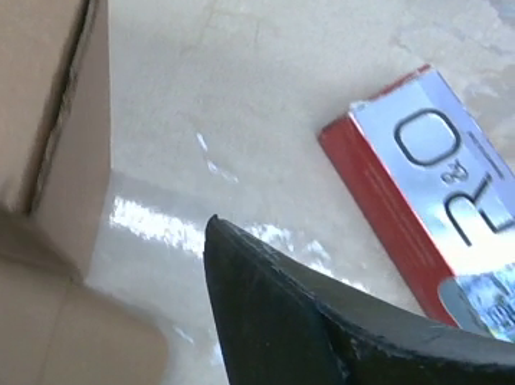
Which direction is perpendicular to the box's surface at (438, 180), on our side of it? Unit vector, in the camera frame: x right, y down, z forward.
x=0.20, y=-0.16, z=-0.97
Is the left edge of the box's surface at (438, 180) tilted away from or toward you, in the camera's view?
toward me
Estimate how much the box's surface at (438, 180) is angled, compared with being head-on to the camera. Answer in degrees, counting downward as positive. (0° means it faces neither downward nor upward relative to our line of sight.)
-12
